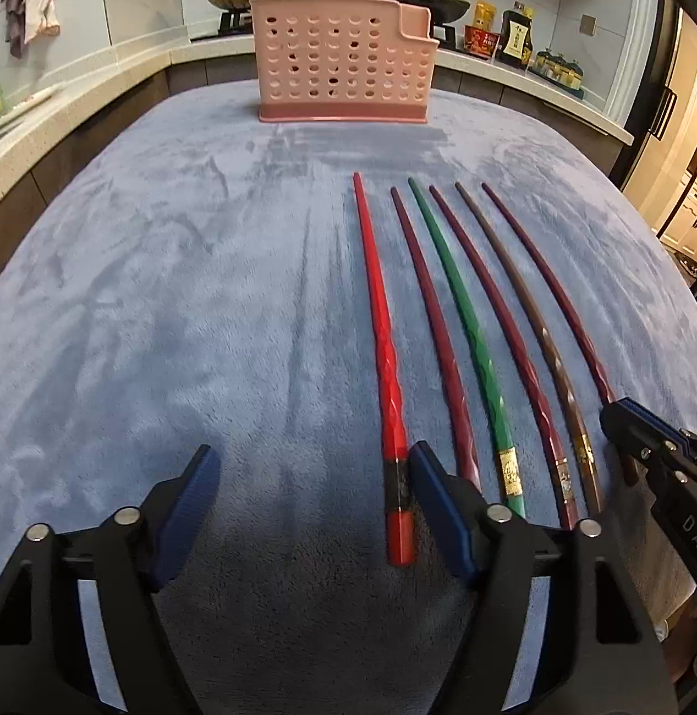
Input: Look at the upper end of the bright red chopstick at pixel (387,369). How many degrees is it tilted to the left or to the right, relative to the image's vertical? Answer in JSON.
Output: {"direction": "left", "degrees": 6}
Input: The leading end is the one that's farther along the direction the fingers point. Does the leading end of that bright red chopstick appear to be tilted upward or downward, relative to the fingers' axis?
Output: up
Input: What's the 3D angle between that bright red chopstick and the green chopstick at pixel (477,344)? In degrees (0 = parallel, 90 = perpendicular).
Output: 2°
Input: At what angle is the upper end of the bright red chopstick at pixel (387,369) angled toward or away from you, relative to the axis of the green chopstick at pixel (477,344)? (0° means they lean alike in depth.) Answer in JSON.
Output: {"direction": "none", "degrees": 0}
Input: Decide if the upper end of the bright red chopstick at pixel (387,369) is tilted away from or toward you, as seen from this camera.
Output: away
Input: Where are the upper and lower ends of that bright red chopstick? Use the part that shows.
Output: (356,172) and (400,566)
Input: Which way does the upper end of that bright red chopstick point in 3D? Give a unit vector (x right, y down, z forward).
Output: x=-0.05, y=-0.86, z=0.50
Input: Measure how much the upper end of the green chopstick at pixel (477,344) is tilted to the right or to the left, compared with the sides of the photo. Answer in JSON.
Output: {"direction": "left", "degrees": 17}
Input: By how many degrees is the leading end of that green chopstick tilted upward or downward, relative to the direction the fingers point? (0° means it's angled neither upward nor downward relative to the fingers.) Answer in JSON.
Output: {"direction": "up", "degrees": 43}
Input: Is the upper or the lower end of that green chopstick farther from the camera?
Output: upper
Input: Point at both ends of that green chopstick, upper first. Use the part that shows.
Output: (409,178) and (516,519)
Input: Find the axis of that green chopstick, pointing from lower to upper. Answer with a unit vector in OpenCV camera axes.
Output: x=-0.08, y=-0.85, z=0.51
